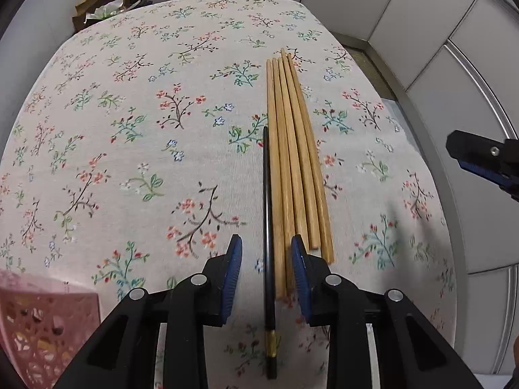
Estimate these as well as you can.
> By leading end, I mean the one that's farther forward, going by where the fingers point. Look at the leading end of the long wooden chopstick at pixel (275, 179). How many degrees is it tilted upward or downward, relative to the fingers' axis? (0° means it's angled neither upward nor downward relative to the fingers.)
up by 53 degrees
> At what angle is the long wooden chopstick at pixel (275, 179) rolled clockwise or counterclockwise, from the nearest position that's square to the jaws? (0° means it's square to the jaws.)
CCW by 3 degrees
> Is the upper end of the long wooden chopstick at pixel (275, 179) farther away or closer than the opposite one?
farther away
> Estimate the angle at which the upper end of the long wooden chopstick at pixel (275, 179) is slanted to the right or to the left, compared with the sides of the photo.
left by 3 degrees
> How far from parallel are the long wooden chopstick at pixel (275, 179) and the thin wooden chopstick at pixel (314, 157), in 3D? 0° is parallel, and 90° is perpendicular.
2 degrees
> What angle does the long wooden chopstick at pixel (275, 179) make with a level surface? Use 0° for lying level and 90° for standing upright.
2 degrees
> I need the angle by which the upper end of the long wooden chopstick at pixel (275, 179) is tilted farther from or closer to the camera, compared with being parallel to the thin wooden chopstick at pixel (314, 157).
0 degrees
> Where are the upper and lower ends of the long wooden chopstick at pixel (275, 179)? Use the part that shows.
(268, 59) and (281, 299)
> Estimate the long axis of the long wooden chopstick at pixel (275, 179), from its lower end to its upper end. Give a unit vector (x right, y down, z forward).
[-0.02, -0.94, 0.35]
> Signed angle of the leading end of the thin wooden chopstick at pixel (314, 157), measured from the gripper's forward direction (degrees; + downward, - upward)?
-53
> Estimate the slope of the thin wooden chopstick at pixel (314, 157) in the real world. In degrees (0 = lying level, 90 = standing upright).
2 degrees
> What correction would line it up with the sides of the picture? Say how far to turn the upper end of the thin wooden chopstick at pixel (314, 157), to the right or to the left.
turn it right by 11 degrees
